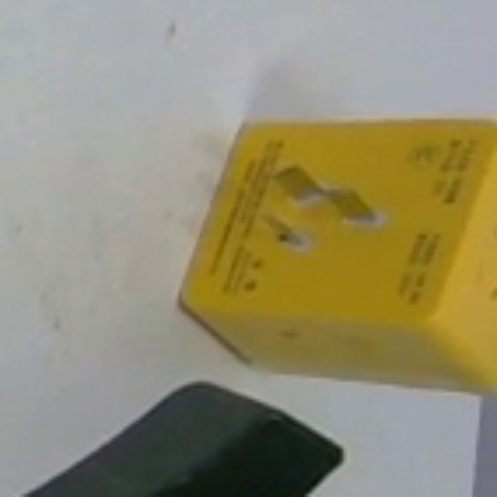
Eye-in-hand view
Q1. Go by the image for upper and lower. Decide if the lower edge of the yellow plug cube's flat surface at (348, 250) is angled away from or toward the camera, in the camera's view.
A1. Toward the camera.

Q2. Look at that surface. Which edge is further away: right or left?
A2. The left edge.

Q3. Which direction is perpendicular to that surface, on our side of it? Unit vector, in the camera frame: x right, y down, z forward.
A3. [-0.29, -0.32, -0.90]

